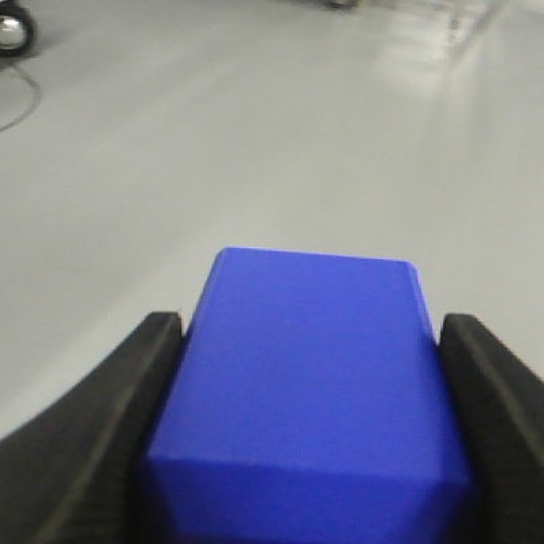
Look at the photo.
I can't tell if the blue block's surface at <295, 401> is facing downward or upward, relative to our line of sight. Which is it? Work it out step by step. Normal (right, down, forward): [0.00, -0.92, -0.40]
Result: Up
